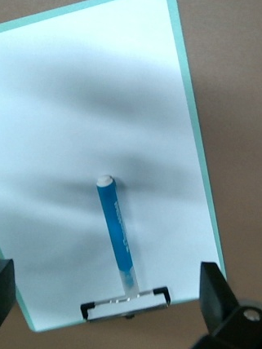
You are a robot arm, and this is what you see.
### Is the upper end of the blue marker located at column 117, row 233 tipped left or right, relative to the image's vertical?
Left.

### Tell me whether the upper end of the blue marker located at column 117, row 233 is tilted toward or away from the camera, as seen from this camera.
Toward.

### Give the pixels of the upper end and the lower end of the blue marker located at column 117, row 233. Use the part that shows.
column 103, row 175 and column 132, row 295

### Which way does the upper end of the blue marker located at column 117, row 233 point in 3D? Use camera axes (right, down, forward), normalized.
[-0.18, -0.89, -0.43]

